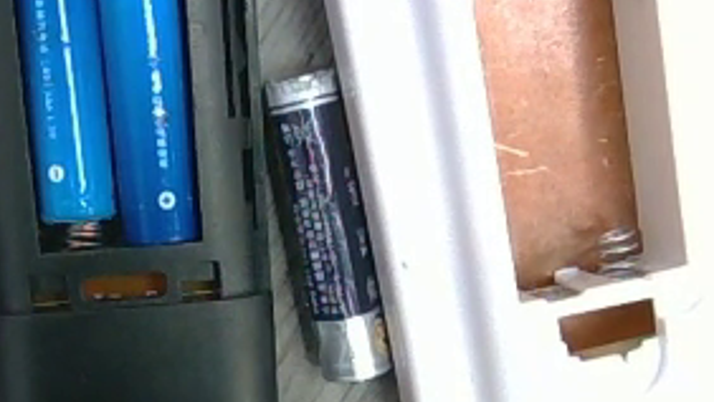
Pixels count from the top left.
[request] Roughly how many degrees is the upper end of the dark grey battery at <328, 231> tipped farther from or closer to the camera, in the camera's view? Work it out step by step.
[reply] Ends: upper <297, 76>; lower <358, 381>
Axis, lower to upper (right, down, forward): [-0.20, -0.98, -0.06]
Result: closer to the camera by 5 degrees
